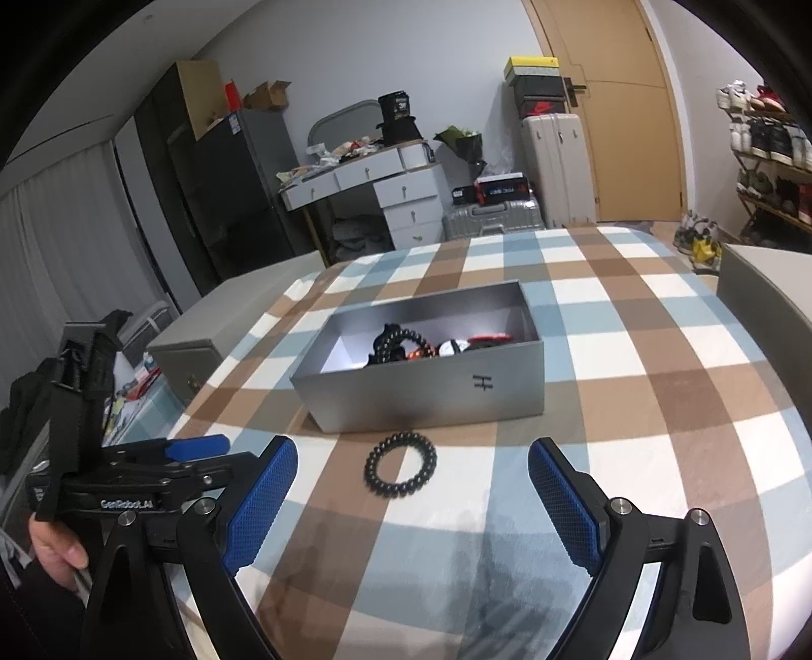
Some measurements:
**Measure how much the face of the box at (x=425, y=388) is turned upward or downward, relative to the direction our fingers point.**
Down by 21°.

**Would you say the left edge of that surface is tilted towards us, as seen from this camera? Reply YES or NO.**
NO

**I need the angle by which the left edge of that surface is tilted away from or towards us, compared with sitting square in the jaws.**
Away by 7°.

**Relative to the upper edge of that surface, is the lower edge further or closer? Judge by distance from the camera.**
Further.

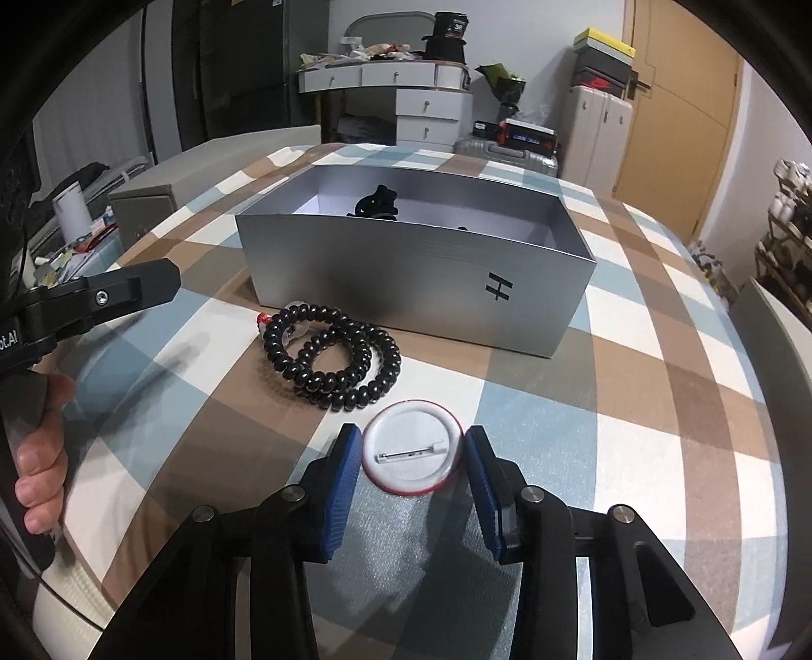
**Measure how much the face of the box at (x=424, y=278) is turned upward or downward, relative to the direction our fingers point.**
Down by 32°.

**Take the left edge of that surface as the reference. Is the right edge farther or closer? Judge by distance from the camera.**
Closer.

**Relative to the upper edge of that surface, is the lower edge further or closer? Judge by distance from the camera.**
Further.

